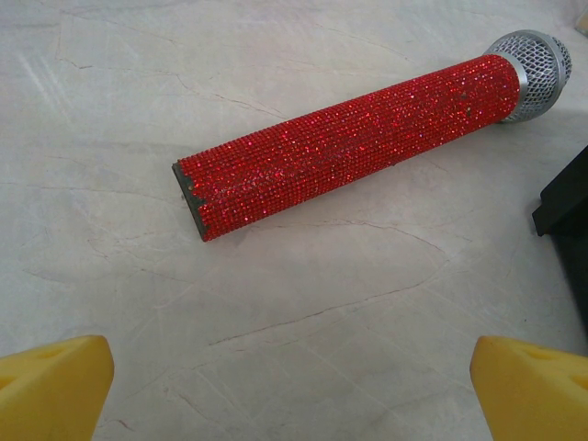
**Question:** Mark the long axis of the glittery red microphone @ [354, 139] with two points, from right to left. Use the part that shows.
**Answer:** [569, 57] and [187, 203]

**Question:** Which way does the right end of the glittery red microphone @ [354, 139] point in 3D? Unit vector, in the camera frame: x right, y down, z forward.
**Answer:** x=0.89, y=-0.38, z=0.26

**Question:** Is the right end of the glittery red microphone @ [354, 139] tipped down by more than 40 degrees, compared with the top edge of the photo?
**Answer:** No

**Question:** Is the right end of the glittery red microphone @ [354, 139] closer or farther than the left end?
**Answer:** Farther

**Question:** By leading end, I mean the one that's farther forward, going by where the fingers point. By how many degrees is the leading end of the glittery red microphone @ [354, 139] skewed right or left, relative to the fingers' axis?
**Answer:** 67 degrees right

